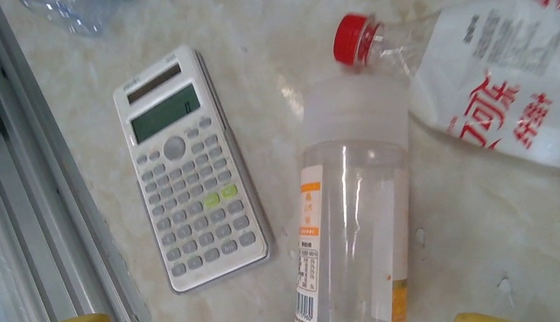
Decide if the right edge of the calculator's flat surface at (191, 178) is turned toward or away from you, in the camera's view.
Toward.

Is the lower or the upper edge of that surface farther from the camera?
Upper.

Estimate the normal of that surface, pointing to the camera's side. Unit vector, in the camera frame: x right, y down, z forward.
[-0.32, -0.20, -0.93]

